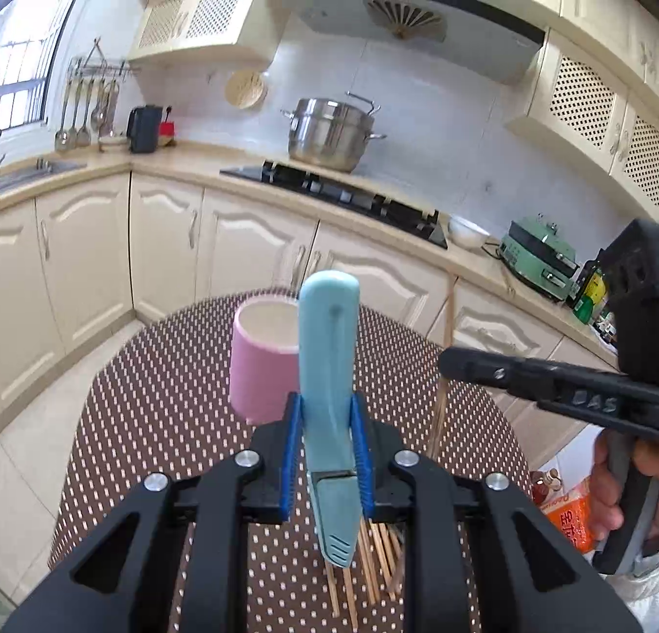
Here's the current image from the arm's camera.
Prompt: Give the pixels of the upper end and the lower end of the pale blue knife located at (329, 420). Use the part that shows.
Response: (319, 271) and (338, 567)

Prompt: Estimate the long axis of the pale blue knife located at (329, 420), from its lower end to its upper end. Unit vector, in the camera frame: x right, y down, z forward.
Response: (-0.06, -0.98, -0.21)

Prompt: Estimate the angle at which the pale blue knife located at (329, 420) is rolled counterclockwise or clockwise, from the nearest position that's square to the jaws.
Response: Counterclockwise by 4°

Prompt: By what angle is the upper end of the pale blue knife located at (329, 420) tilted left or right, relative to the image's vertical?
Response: Left by 4°

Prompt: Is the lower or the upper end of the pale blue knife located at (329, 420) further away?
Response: The lower end

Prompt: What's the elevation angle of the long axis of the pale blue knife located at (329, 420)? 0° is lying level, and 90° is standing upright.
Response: 61°

